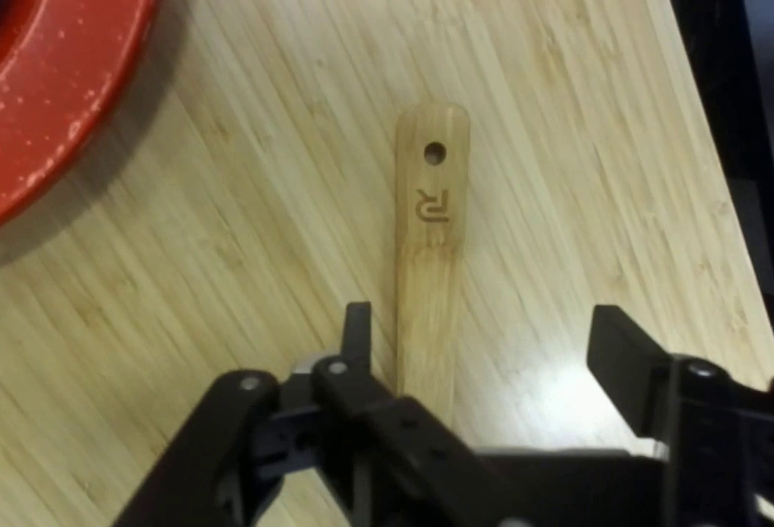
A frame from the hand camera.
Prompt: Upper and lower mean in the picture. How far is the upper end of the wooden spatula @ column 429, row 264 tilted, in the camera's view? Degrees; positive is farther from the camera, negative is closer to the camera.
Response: -21

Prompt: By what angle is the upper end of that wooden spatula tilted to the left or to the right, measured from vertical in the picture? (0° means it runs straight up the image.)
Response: right by 3°

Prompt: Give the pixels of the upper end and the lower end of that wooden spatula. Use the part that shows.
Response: column 436, row 104 and column 422, row 423

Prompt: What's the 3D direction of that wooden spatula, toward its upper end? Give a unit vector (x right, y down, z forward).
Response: [0.02, -0.95, -0.32]

